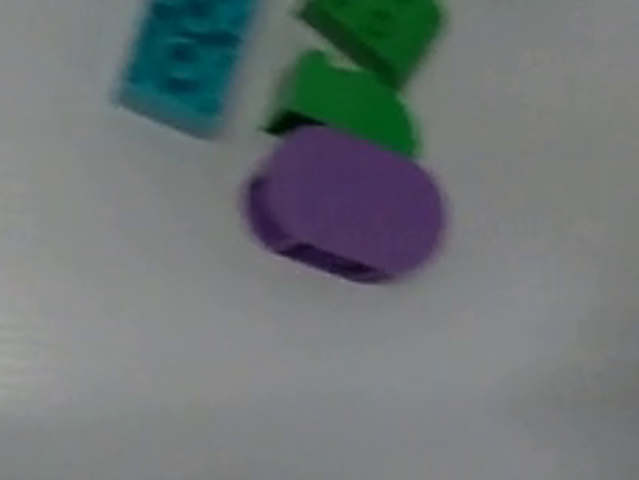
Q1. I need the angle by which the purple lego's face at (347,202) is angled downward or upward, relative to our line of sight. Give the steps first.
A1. Normal (right, down, forward): x=0.30, y=-0.14, z=-0.94
Result: Up by 10°

